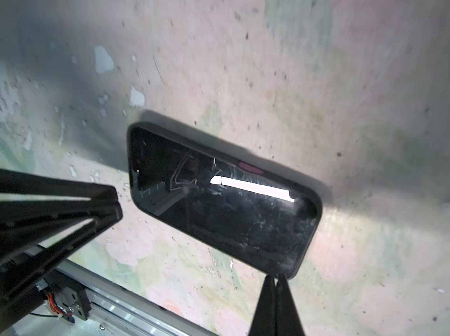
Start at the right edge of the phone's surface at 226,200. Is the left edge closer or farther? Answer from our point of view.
Farther.
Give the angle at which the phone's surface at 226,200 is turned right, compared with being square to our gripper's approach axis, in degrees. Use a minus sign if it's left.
-17
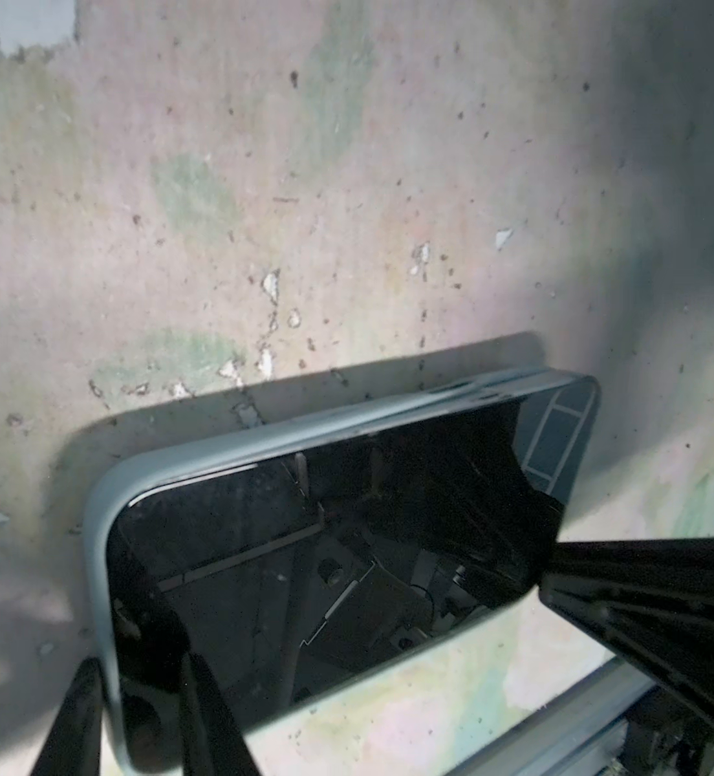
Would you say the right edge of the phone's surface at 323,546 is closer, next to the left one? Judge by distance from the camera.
No.
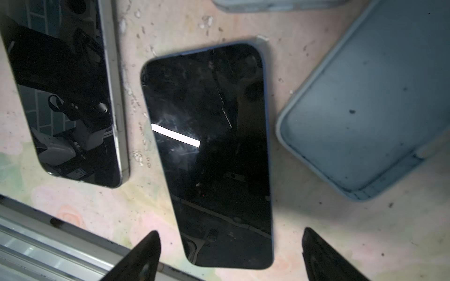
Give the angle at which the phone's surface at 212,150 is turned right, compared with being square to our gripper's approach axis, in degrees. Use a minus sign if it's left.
-9
